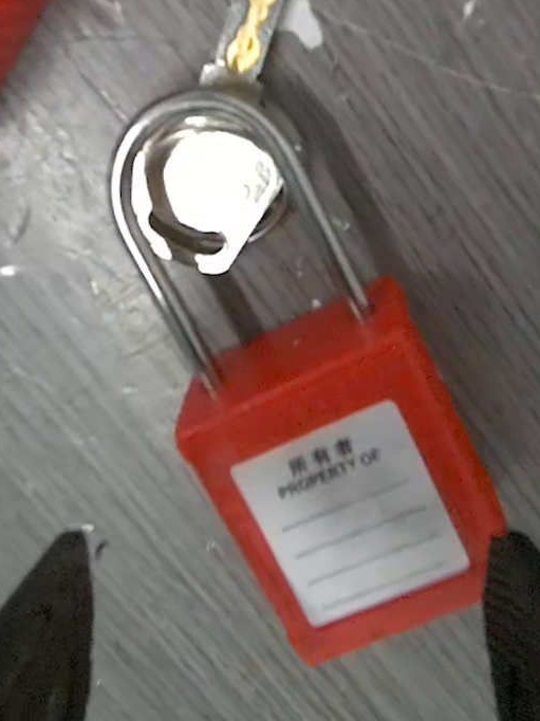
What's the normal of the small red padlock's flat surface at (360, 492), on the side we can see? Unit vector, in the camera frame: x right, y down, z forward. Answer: (-0.08, 0.49, -0.87)
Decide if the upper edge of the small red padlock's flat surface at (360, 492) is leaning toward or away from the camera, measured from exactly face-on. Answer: toward the camera
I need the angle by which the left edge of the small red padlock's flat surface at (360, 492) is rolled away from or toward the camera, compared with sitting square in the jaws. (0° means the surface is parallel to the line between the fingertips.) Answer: away from the camera by 3°
